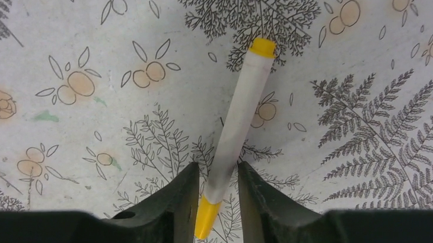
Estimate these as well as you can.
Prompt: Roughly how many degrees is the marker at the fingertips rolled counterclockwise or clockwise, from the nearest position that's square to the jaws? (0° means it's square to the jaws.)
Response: clockwise by 18°

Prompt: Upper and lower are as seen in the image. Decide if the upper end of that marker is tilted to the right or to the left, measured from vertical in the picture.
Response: to the right

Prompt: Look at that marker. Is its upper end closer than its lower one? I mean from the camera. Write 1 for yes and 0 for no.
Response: 1

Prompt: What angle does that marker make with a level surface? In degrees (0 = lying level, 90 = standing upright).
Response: 1°

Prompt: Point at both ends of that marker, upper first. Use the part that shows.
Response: 266,39 and 198,238

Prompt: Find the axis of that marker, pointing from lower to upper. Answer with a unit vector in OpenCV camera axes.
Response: [0.27, -0.88, -0.39]

